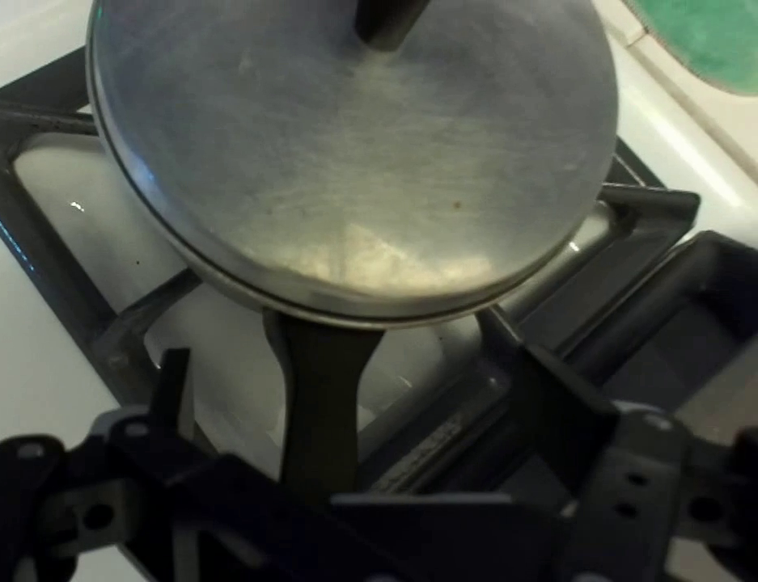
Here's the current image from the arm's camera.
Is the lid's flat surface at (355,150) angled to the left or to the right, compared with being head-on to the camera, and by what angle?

17 deg to the right

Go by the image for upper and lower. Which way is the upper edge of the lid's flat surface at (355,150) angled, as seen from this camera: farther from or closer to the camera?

farther from the camera

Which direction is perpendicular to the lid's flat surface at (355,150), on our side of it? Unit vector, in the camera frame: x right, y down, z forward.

(0.31, -0.23, -0.92)

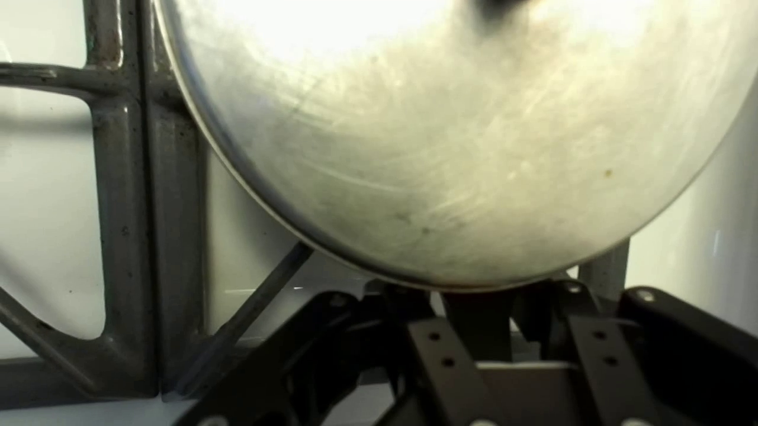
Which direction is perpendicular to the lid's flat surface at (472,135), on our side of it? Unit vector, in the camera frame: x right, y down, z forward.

(0.16, 0.18, -0.97)

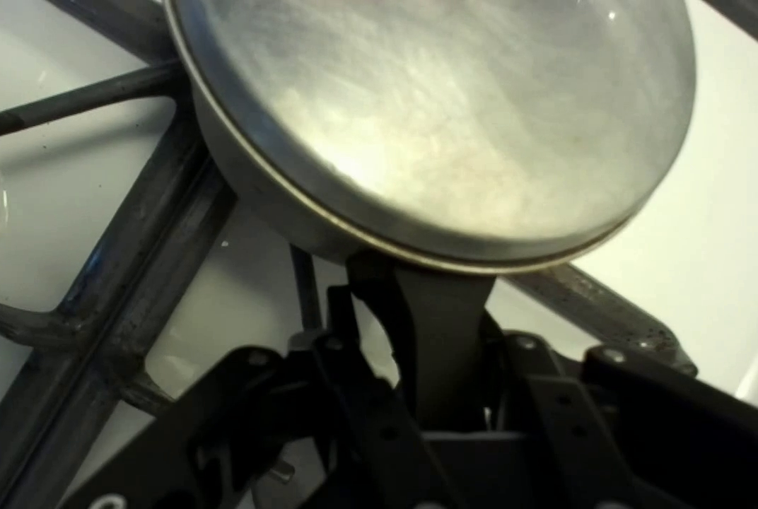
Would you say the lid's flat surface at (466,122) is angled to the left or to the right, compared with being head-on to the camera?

to the right

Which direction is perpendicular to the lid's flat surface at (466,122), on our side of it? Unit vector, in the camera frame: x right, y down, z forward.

(0.34, -0.05, -0.94)

